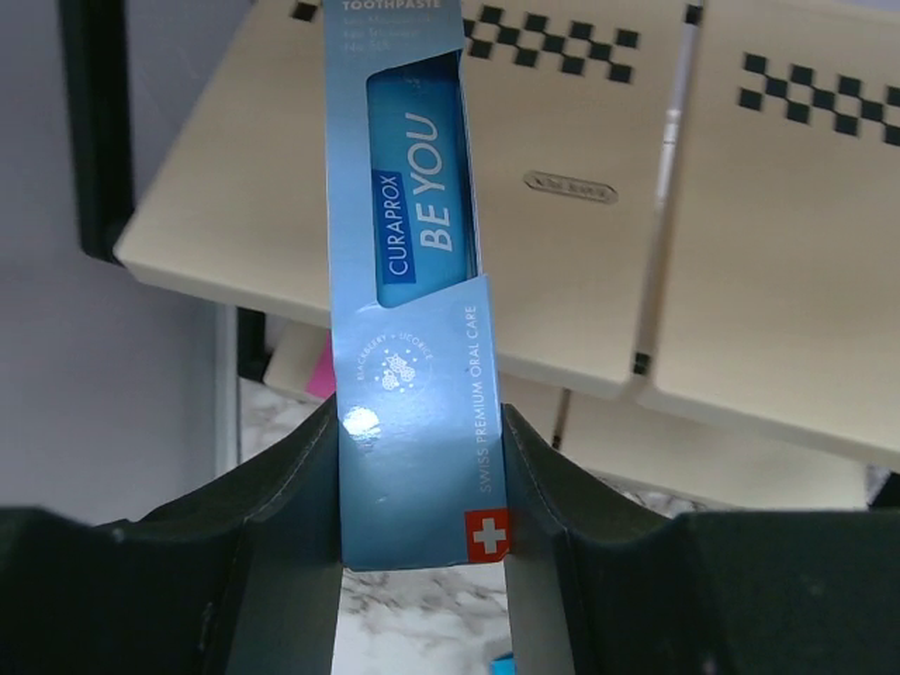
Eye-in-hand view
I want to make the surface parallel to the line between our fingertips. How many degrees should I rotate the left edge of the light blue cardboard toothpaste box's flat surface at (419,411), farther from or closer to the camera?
turn it farther from the camera by 1°
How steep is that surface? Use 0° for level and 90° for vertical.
6°
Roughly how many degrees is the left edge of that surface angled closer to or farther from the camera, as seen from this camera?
farther from the camera by 3°
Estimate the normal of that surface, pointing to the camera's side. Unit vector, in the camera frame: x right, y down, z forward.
[0.00, -0.27, -0.96]
